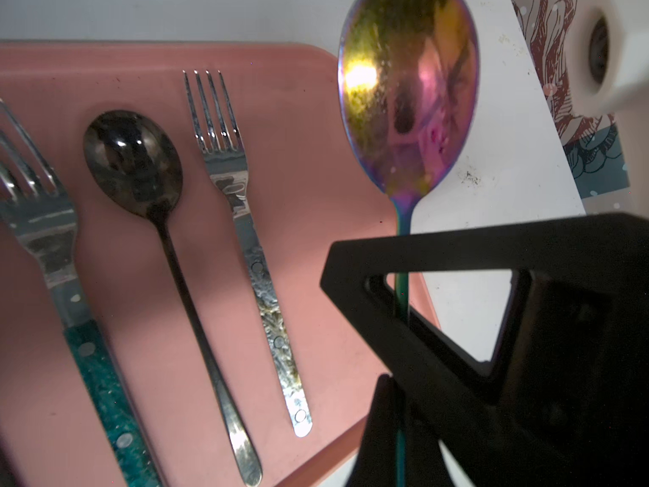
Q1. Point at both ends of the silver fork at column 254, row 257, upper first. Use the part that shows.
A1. column 201, row 70 and column 305, row 435

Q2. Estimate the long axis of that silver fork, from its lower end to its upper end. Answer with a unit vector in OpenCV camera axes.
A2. (-0.30, -0.95, 0.09)

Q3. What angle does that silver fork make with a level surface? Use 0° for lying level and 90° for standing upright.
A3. 2°.

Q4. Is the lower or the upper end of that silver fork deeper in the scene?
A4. Upper.

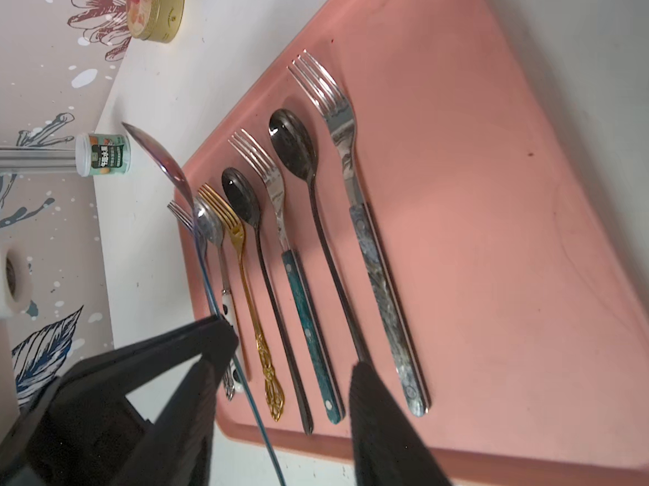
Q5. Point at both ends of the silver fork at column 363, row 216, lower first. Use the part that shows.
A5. column 420, row 416 and column 315, row 45

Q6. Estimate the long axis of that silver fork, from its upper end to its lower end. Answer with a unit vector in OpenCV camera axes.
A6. (0.25, 0.96, -0.12)

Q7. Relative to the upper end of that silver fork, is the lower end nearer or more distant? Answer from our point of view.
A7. Nearer.

